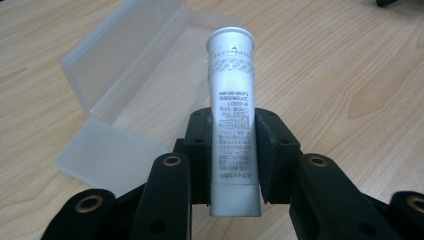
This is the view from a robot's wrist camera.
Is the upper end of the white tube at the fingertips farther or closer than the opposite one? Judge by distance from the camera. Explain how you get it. Ends: upper (225, 27); lower (237, 215)
Axis, lower to upper (right, down, forward): x=-0.02, y=-0.93, z=0.37
Result: Farther
